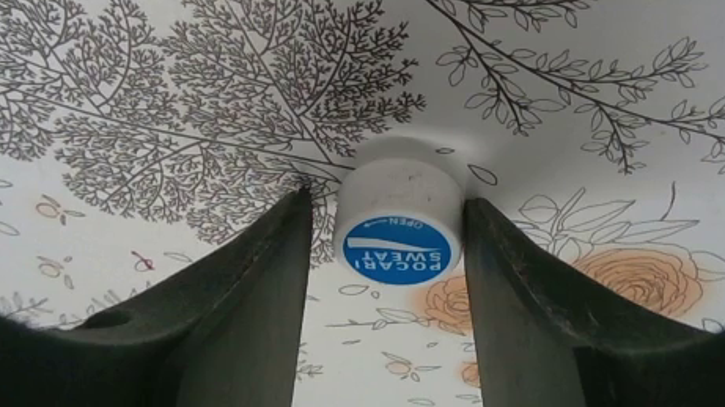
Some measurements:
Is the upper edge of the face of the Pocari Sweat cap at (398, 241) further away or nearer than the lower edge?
nearer
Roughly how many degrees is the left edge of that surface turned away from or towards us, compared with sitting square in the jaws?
away from us by 1°
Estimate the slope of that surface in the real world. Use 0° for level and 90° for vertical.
6°
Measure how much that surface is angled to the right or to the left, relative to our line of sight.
to the left by 2°
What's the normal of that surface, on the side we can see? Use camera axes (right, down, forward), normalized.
[-0.07, 0.67, -0.74]
